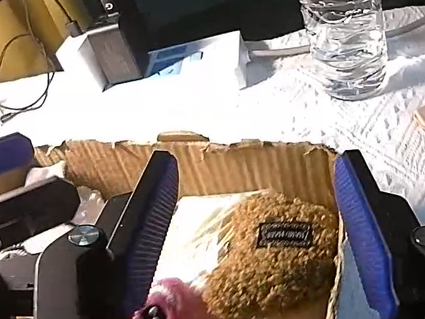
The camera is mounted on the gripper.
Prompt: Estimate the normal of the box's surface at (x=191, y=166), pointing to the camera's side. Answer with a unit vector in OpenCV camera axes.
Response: [-0.33, 0.63, -0.71]

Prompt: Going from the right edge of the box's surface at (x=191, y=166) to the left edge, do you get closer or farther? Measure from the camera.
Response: farther

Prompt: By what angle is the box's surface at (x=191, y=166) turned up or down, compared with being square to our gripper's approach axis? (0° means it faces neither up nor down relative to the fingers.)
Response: 11° down

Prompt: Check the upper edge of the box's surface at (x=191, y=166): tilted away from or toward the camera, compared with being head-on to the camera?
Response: toward the camera

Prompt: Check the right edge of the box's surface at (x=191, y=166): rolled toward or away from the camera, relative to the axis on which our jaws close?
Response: toward the camera

